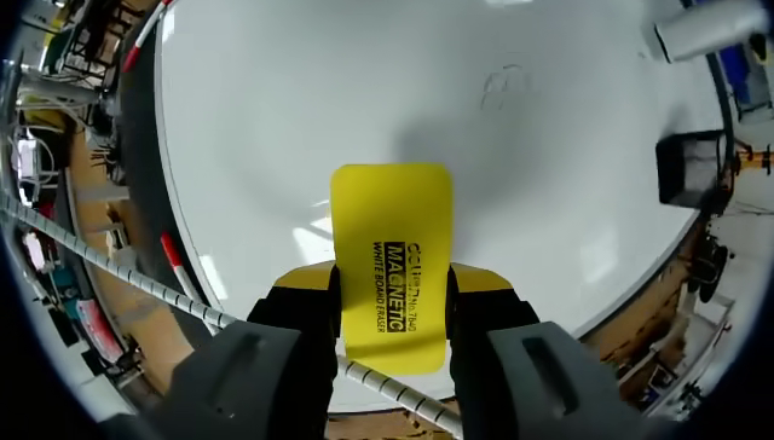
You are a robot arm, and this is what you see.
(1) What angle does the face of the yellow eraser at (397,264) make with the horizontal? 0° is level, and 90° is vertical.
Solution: 3 deg
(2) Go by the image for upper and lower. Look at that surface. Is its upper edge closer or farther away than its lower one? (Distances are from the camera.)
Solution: closer
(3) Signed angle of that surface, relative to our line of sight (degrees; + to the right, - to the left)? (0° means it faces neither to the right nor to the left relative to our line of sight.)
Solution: 0
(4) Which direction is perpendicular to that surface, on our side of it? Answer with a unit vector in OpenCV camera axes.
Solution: [-0.04, 0.17, -0.98]
